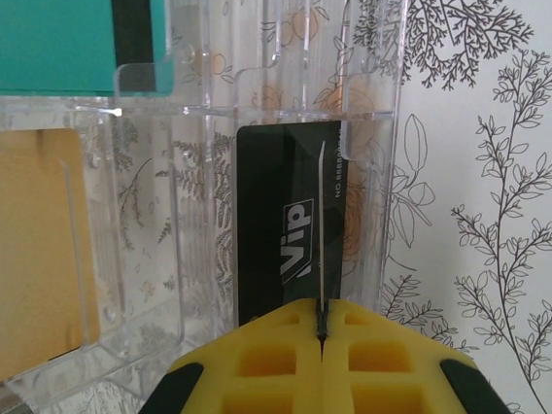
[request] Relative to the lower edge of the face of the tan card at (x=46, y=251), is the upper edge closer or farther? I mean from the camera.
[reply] closer
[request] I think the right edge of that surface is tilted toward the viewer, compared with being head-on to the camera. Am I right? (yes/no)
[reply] no
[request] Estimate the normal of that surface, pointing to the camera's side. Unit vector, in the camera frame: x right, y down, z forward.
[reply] x=0.67, y=0.25, z=-0.70
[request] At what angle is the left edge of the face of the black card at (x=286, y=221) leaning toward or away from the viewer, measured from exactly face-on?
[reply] toward the viewer by 43°
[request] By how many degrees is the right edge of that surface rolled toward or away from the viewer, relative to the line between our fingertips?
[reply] away from the viewer by 45°
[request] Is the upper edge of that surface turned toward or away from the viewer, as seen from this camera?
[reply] toward the viewer
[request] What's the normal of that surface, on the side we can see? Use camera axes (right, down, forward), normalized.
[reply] x=0.64, y=0.25, z=-0.73
